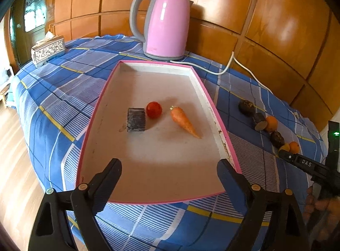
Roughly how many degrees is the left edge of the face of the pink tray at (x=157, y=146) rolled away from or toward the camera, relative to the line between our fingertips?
9° toward the camera
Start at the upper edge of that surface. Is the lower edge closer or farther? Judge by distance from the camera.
closer
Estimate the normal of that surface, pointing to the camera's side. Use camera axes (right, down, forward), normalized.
[0.17, -0.64, -0.75]
